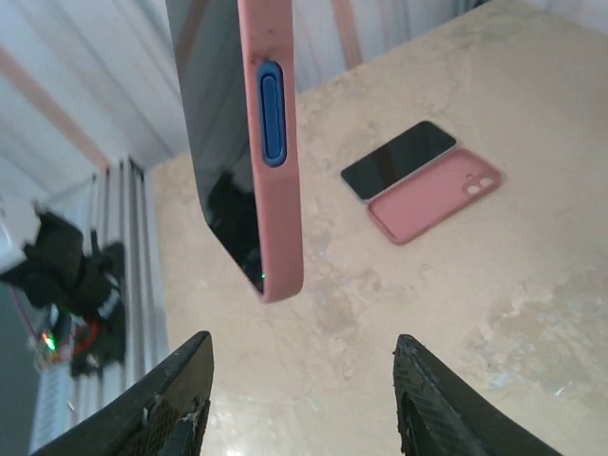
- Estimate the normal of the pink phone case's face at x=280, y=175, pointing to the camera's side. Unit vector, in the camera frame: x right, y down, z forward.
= [0.41, 0.40, -0.82]
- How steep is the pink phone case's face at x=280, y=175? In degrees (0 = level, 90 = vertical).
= 74 degrees
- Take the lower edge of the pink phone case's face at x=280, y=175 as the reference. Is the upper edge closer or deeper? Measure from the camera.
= closer
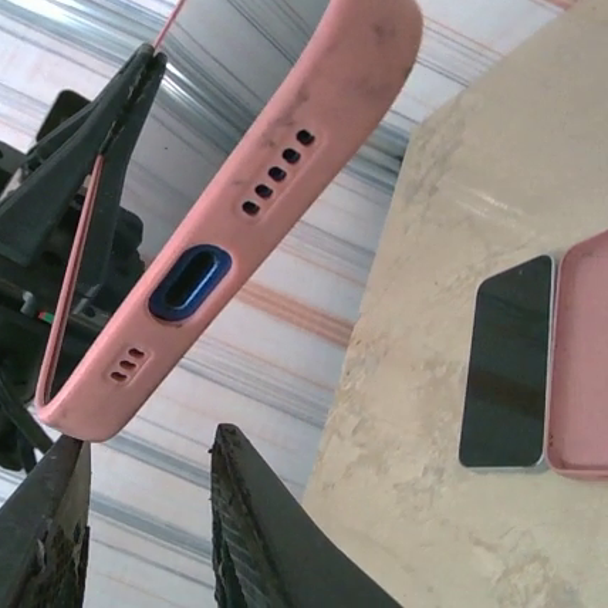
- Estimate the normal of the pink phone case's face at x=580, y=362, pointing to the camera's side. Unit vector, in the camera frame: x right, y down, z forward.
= [-0.84, -0.40, -0.36]
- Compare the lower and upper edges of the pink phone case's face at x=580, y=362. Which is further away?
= the upper edge
